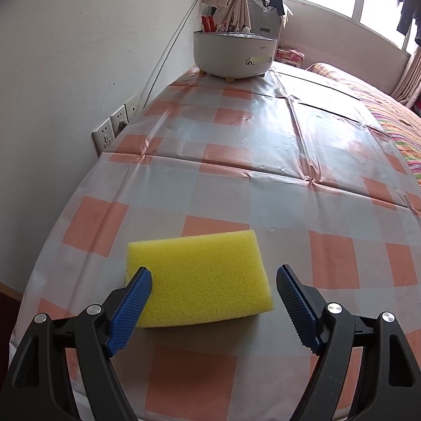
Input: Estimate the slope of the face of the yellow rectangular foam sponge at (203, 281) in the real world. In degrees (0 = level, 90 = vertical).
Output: 6 deg.
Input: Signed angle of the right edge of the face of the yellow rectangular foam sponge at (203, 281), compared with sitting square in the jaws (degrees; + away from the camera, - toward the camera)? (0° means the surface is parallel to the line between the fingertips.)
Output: 1
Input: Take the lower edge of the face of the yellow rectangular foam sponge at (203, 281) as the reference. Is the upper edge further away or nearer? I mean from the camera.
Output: Further away.
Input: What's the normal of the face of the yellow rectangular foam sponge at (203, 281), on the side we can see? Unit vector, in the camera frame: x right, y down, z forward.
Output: [0.03, -0.50, -0.86]
